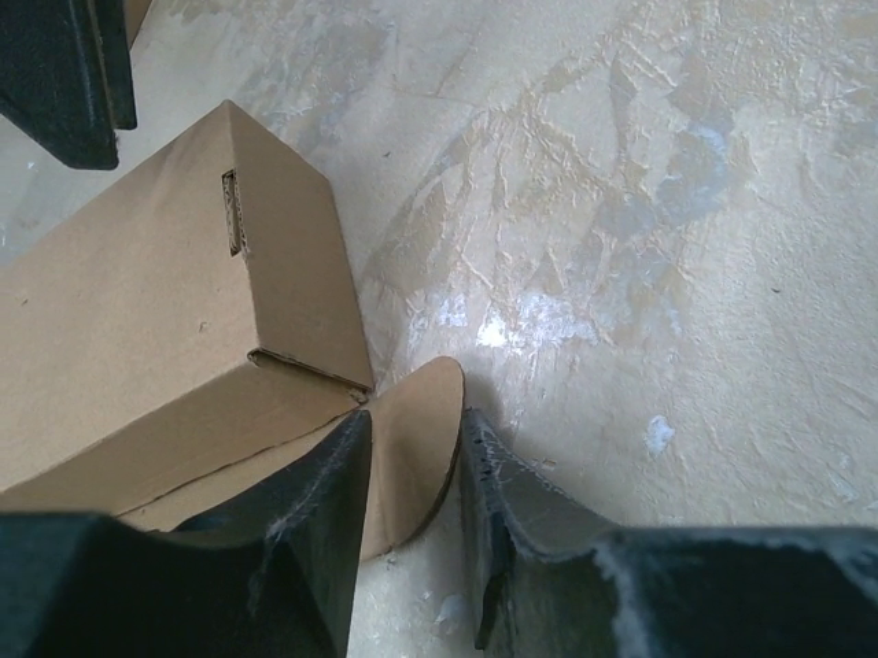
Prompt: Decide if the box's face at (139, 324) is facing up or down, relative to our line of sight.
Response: Up

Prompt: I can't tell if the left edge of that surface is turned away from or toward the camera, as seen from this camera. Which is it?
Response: Away

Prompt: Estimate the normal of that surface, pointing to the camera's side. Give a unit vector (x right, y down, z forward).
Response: [-0.44, -0.30, -0.84]

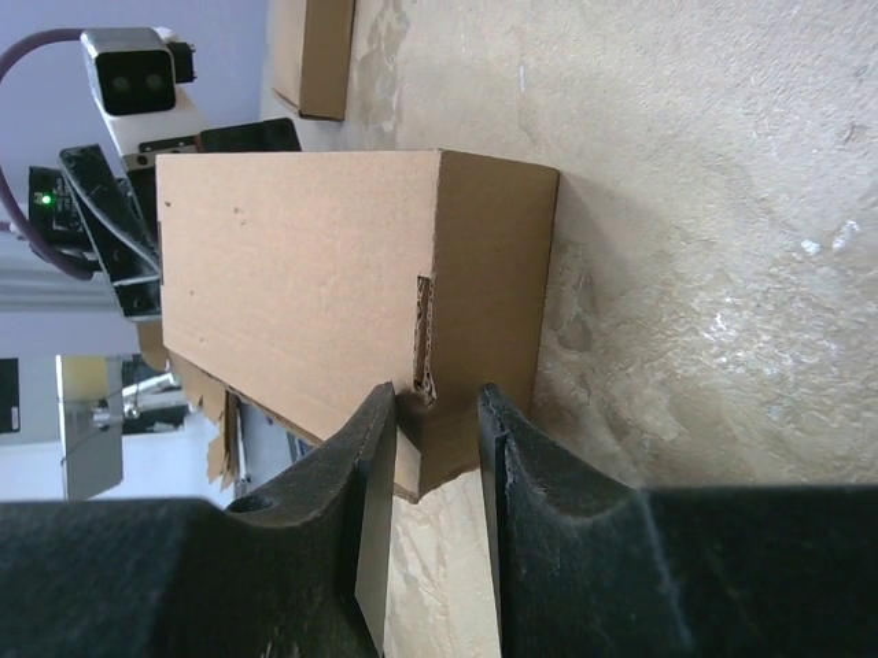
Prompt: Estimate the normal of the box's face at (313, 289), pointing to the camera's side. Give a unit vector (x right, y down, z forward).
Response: [-0.70, 0.11, -0.71]

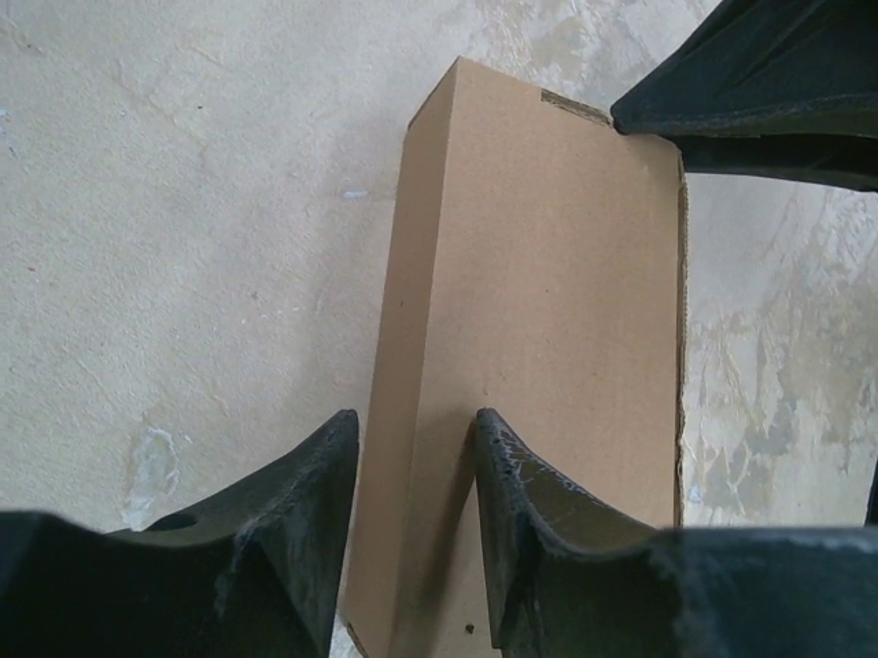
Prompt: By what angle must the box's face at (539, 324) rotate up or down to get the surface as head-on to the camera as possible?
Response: Turn it 11 deg down

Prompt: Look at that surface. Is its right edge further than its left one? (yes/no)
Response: Yes

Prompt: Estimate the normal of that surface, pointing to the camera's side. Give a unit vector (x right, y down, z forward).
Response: [0.38, -0.15, -0.91]

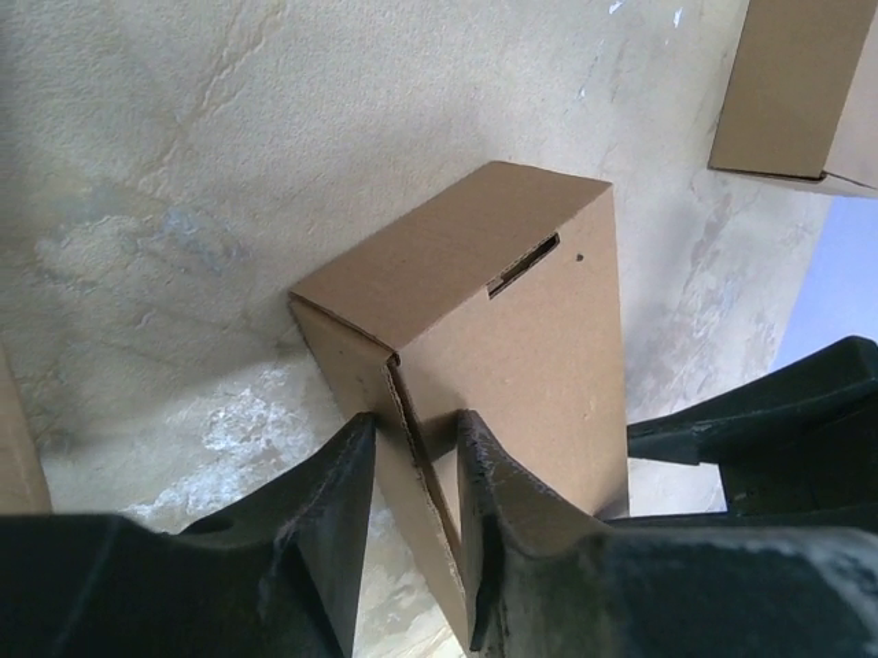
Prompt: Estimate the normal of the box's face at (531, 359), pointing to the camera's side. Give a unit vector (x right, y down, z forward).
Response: [0.66, 0.31, -0.69]

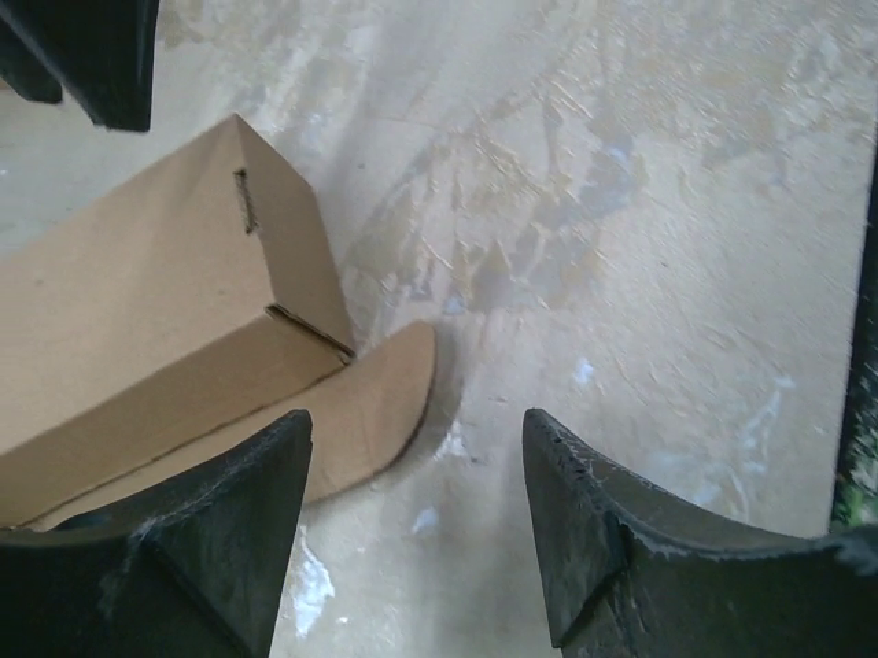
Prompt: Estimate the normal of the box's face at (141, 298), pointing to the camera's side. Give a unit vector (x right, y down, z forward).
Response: [-0.35, -0.35, -0.87]

